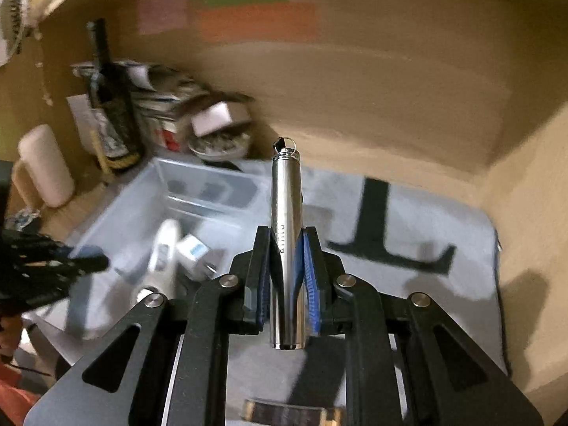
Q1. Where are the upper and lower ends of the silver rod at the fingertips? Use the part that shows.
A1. (x=286, y=144) and (x=288, y=349)

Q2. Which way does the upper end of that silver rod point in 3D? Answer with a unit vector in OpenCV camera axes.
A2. x=0.00, y=-0.92, z=0.40

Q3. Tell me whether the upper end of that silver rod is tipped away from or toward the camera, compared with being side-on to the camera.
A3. Away

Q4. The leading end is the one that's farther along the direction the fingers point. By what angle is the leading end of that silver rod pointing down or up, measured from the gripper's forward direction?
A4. Up by 43 degrees

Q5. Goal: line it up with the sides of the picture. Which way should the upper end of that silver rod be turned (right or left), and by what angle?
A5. Turn it right by 1 degree

